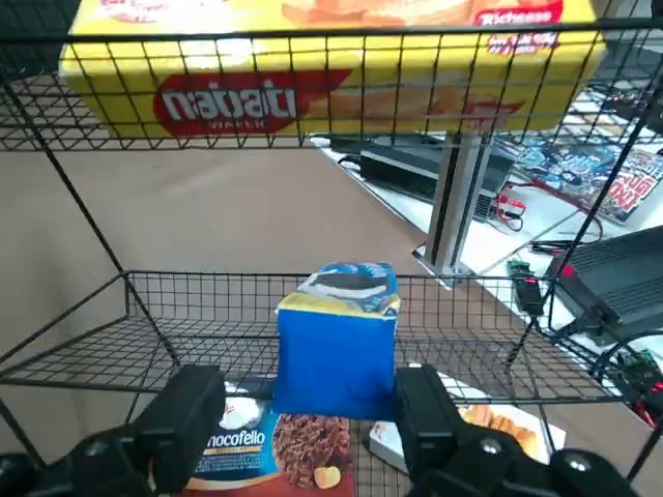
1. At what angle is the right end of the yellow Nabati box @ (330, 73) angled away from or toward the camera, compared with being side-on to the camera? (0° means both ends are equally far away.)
Toward by 6°.
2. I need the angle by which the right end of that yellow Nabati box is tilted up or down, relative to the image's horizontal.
Up by 2°.
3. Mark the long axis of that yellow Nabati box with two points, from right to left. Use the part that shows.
(600, 66) and (62, 82)
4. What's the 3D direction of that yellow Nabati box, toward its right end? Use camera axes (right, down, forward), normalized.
[1.00, 0.00, -0.08]
